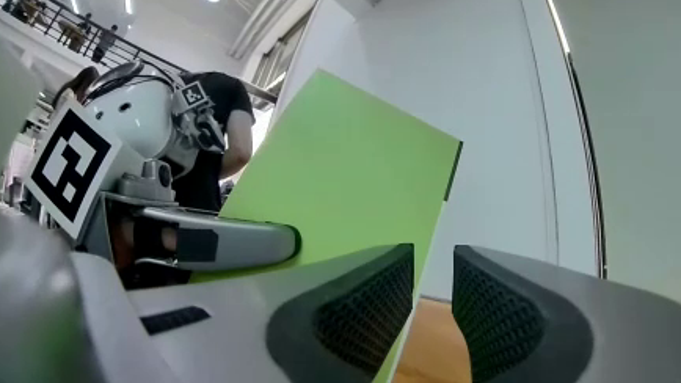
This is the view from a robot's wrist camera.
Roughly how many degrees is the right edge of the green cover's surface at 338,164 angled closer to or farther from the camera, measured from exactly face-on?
farther by 2 degrees
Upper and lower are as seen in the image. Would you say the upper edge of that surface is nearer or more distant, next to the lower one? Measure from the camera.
more distant
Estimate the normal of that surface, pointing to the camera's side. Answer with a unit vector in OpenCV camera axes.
x=0.03, y=-0.19, z=-0.98
